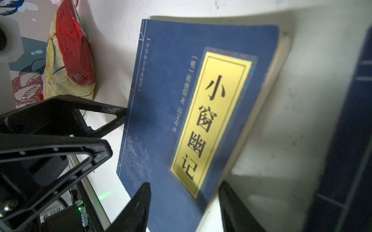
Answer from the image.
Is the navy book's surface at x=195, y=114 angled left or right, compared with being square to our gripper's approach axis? left
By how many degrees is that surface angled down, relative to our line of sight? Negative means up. 5
